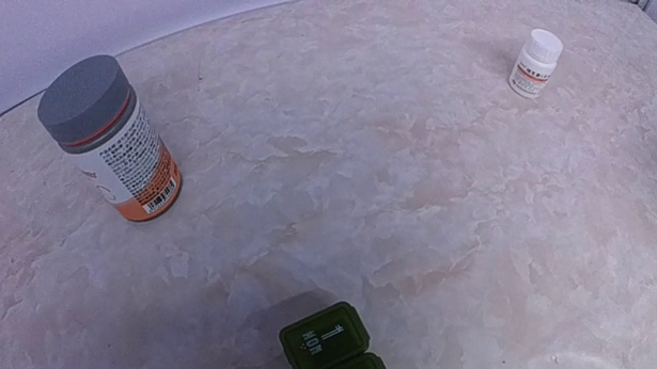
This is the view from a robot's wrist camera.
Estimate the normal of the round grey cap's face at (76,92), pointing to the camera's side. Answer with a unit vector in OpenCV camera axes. (0.00, -0.50, -0.87)
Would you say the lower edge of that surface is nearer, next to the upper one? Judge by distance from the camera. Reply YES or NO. YES
